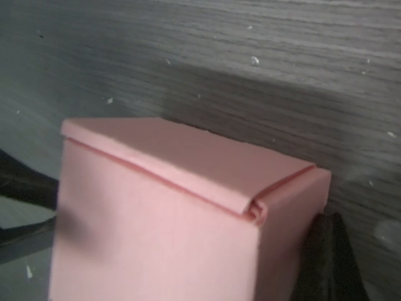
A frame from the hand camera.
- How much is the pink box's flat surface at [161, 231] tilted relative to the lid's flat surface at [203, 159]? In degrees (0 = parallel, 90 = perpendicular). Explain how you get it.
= Normal (right, down, forward): (-0.75, 0.17, -0.64)
Other normal: (0.06, -0.96, -0.29)
Result: 88 deg
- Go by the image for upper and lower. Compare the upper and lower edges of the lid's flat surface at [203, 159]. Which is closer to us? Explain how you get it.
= Normal (right, down, forward): (0.06, -0.96, -0.29)
Result: the lower edge
